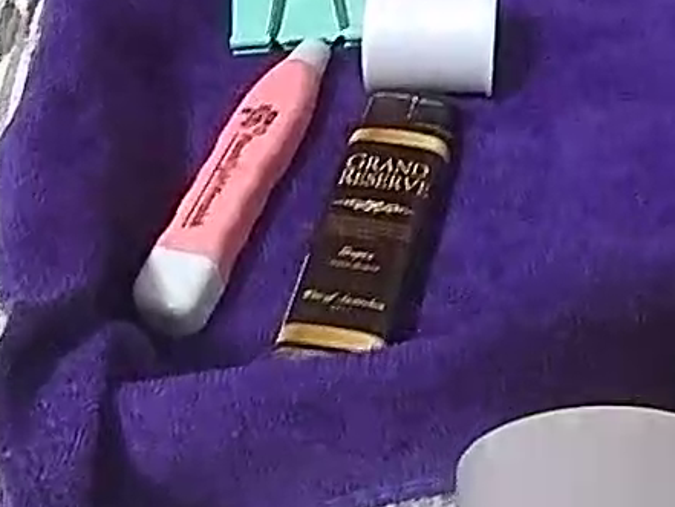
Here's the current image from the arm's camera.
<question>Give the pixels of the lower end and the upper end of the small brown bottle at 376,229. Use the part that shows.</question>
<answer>331,367 and 425,92</answer>
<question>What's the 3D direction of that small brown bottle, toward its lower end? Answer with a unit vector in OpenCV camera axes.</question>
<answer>[-0.27, 0.75, -0.61]</answer>
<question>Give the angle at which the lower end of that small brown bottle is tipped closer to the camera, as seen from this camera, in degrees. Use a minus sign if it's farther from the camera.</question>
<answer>41</answer>
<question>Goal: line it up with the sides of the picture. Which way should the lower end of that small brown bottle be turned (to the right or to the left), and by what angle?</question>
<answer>Turn it to the right by 19°.</answer>
